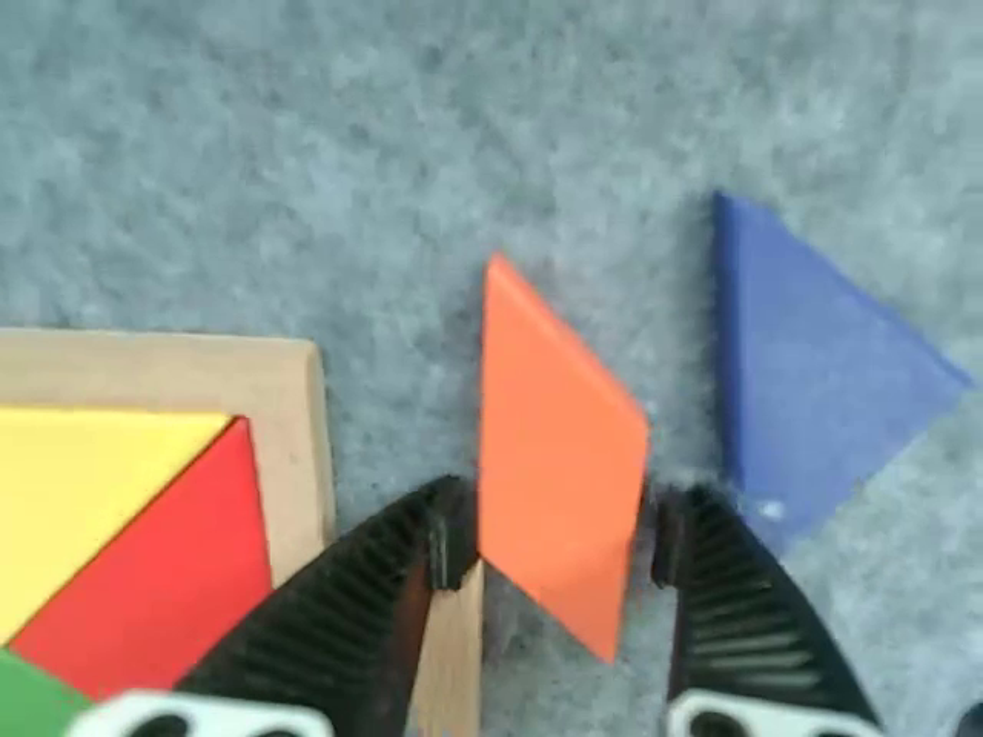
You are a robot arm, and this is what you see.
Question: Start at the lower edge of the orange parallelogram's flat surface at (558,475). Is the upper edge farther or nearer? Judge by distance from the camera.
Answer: nearer

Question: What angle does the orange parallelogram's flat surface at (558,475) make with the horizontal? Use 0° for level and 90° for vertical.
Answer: 2°

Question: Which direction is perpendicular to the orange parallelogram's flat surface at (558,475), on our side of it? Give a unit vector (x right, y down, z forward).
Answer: (-0.09, 0.40, -0.91)

